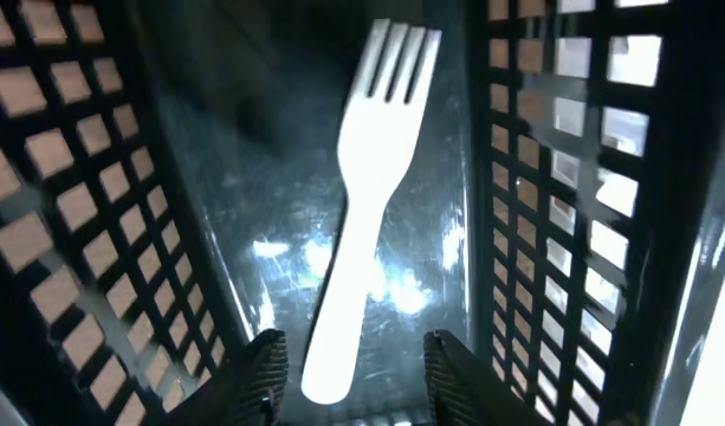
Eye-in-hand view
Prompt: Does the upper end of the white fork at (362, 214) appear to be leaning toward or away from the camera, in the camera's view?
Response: Toward the camera.

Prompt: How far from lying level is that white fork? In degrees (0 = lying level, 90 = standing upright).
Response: 1 degree.

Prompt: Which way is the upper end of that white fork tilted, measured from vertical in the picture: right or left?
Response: Right.

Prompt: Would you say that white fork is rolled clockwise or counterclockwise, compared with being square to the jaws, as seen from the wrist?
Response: Clockwise.

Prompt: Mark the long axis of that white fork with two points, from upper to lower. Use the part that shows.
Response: (399, 22) and (325, 404)

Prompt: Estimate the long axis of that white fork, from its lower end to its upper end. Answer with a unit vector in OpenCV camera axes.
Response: x=0.17, y=-0.90, z=-0.41

